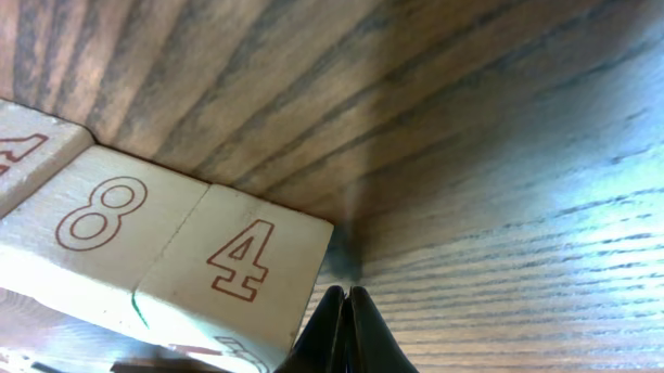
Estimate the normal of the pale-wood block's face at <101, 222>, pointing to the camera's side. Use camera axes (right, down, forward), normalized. x=0.13, y=-0.53, z=-0.83
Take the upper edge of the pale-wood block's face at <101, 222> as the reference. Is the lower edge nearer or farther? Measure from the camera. Nearer
